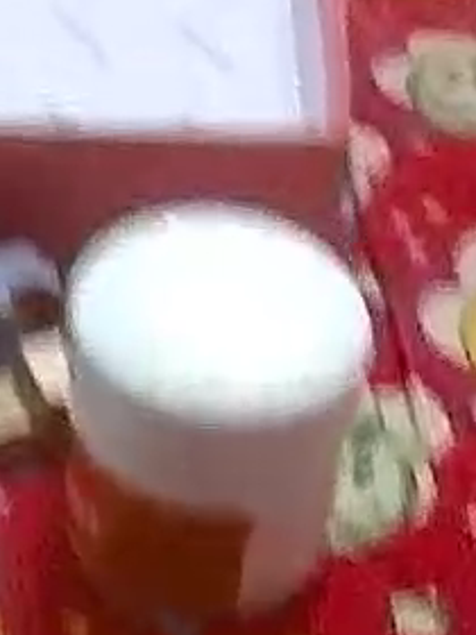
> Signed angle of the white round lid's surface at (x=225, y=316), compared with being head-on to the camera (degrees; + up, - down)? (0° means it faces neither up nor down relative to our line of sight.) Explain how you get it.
Normal (right, down, forward): (0.08, -0.73, -0.68)
Result: 47
